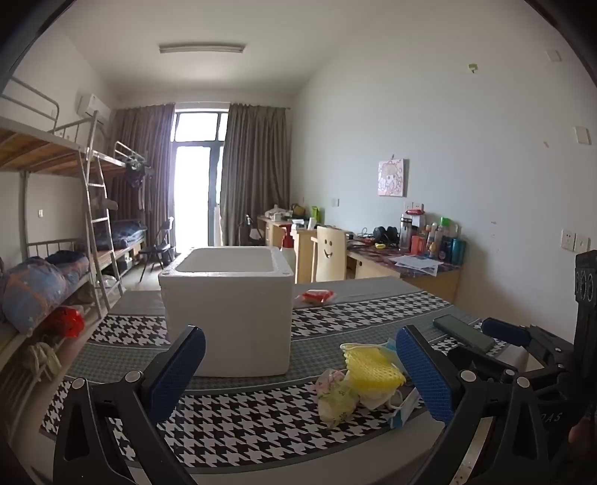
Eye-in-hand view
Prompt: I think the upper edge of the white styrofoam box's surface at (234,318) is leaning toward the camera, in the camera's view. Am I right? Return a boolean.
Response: True

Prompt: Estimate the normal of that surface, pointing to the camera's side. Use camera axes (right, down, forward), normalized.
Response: x=0.22, y=0.19, z=-0.96

